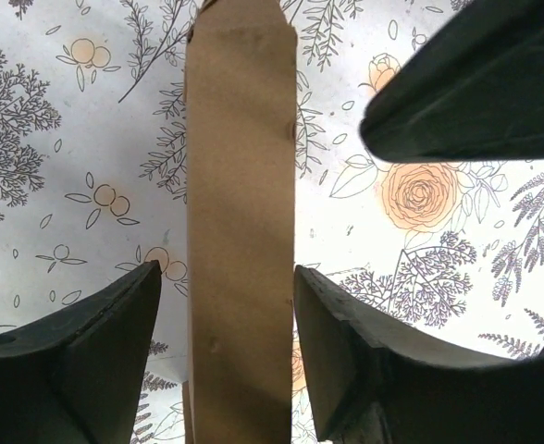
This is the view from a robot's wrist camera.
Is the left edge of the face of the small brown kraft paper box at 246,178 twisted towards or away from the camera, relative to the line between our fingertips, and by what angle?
4° away from the camera
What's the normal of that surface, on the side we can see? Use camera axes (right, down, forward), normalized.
x=0.03, y=0.10, z=-0.99
